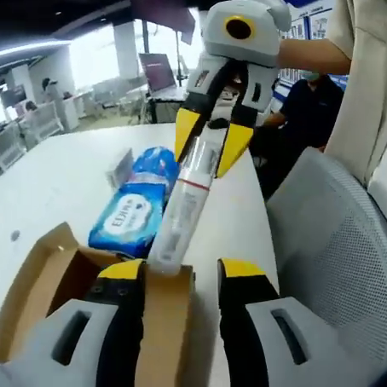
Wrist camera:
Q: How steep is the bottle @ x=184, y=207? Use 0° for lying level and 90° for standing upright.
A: 39 degrees
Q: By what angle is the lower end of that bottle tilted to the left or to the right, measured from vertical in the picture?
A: To the left by 21 degrees
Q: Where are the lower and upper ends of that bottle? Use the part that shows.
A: x=159, y=272 and x=209, y=141
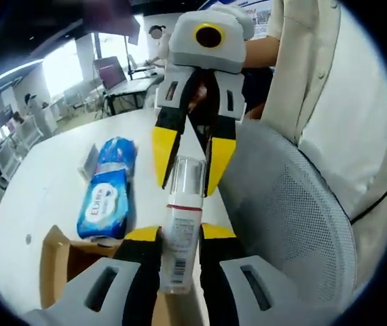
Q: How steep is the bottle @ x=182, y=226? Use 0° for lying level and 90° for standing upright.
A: 26 degrees
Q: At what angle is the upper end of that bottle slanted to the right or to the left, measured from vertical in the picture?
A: To the right by 7 degrees
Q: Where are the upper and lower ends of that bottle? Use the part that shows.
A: x=190, y=157 and x=173, y=293
